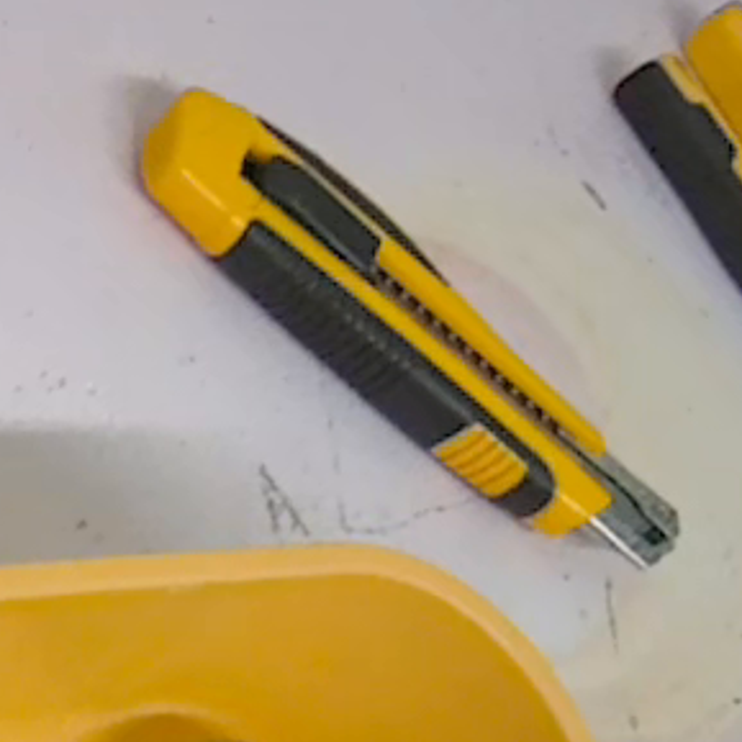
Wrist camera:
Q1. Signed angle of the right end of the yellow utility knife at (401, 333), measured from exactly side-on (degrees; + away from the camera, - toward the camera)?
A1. 19

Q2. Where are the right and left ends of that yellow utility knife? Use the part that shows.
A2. (651, 566) and (165, 113)

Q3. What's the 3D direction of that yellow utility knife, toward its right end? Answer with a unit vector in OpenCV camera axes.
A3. (0.69, 0.65, 0.32)

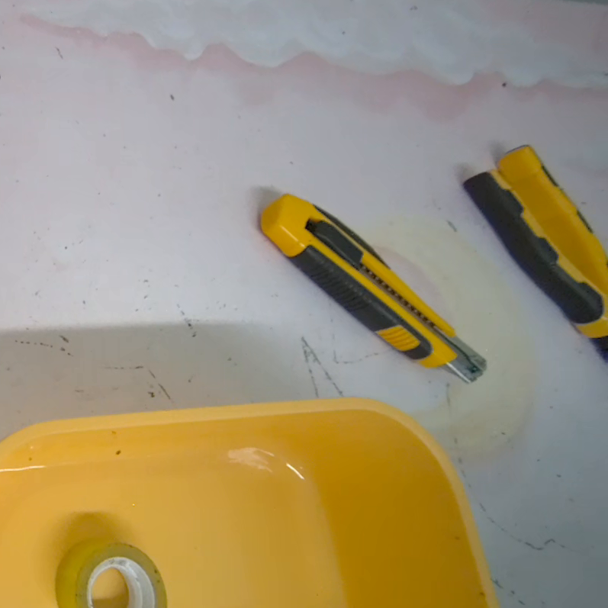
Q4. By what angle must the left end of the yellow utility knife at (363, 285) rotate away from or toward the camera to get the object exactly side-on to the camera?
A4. Turn it 26 degrees away from the camera

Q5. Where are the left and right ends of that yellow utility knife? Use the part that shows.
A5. (272, 202) and (470, 382)

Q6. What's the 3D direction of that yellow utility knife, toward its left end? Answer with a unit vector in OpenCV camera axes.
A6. (-0.61, -0.68, -0.41)

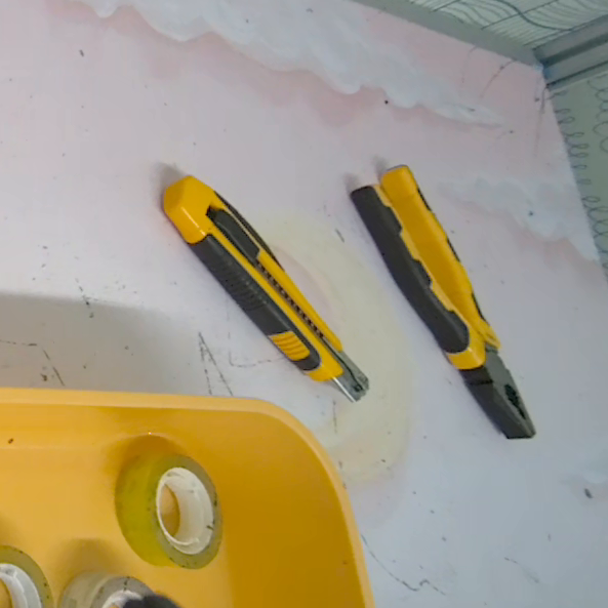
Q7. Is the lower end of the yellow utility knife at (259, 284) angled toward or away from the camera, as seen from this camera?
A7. Away

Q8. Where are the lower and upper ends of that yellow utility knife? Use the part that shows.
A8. (355, 400) and (174, 182)

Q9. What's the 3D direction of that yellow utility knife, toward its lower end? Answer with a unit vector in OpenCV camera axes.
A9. (0.51, 0.72, 0.48)

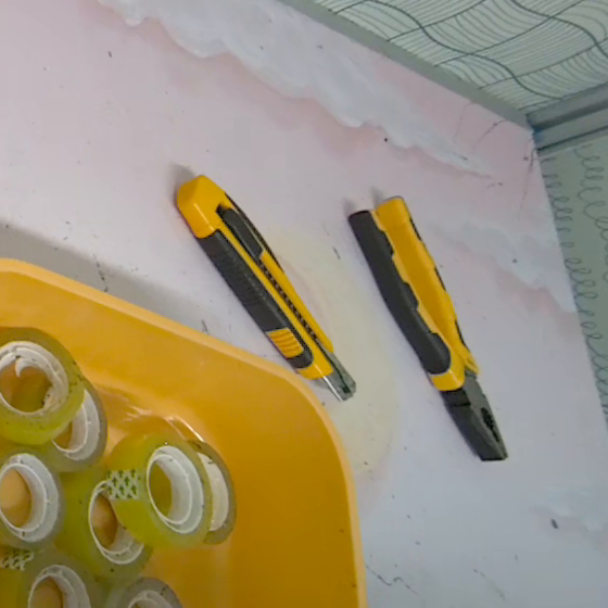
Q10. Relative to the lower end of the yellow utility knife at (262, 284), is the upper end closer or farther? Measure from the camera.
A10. Closer

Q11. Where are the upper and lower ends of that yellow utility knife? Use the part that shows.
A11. (190, 179) and (342, 401)

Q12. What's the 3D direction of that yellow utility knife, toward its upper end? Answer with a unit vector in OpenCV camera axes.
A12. (-0.47, -0.79, -0.40)

